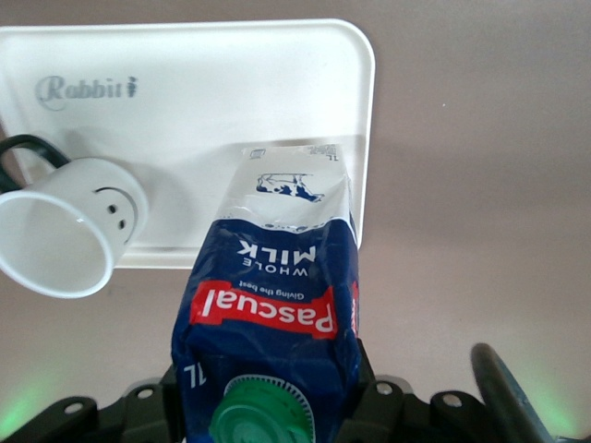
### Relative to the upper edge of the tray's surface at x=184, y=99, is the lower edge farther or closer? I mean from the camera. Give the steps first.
Normal (right, down, forward): [-0.04, 0.50, -0.86]
Result: farther

